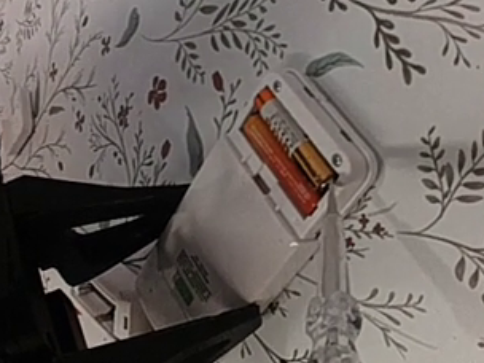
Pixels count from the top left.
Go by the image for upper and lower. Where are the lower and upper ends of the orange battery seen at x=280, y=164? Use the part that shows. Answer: x=314, y=212 and x=247, y=117
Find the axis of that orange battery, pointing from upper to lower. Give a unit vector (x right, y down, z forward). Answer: [0.49, 0.75, -0.45]
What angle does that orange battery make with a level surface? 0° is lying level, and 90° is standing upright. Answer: 3 degrees
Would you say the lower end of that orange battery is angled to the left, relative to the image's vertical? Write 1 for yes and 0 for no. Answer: 0
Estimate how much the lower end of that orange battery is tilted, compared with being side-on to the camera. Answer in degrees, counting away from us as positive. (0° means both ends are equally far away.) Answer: -26
